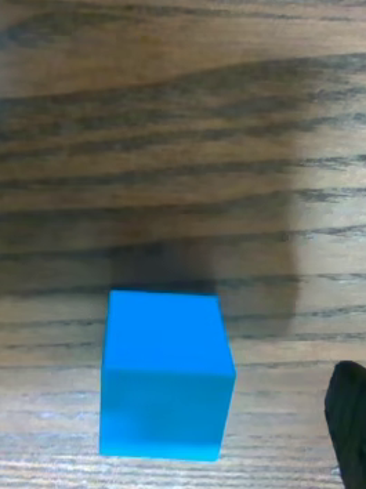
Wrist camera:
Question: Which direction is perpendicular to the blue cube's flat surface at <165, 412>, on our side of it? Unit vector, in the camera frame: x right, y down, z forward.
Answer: (0.12, 0.42, -0.90)

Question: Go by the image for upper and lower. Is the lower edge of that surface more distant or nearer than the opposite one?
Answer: More distant

